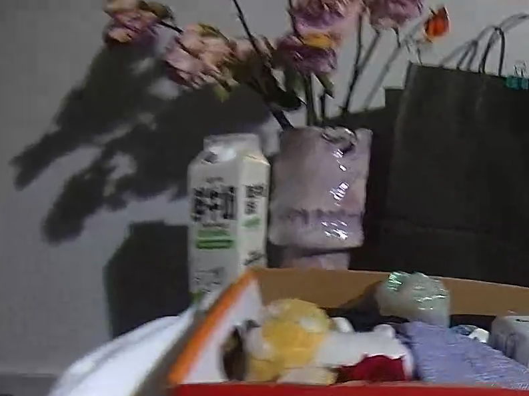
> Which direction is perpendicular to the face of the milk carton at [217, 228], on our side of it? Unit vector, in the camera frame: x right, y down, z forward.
x=-0.37, y=0.05, z=-0.93
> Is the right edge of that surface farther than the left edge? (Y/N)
N
